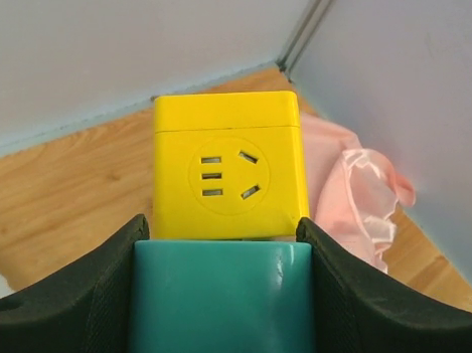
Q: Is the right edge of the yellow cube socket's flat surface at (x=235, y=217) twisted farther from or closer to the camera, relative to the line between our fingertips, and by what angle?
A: Farther by 2 degrees.
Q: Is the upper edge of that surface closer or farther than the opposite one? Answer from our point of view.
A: Farther.
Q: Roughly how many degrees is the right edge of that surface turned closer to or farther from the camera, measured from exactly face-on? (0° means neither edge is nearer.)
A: Farther by 4 degrees.
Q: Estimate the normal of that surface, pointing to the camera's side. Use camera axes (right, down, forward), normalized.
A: (0.06, -0.57, -0.82)
